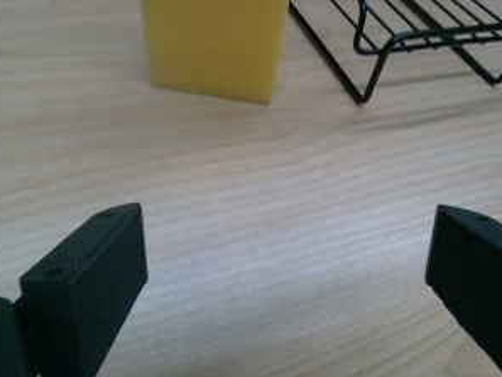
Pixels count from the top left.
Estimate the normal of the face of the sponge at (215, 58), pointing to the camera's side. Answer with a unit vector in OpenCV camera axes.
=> (-0.12, 0.77, -0.62)
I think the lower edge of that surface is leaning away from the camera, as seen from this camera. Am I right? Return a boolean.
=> True
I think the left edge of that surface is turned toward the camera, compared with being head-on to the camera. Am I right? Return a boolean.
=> False
